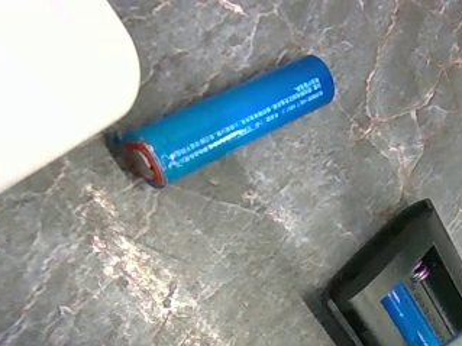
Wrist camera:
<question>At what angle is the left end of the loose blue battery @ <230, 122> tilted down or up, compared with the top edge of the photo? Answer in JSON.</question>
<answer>{"direction": "down", "degrees": 26}</answer>
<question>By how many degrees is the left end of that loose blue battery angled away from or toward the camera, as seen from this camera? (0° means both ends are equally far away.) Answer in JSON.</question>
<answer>{"direction": "toward", "degrees": 28}</answer>
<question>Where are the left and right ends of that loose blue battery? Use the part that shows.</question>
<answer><125, 172> and <331, 74></answer>
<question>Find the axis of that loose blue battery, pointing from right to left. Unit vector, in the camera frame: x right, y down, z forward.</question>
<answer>x=-0.79, y=0.44, z=-0.42</answer>
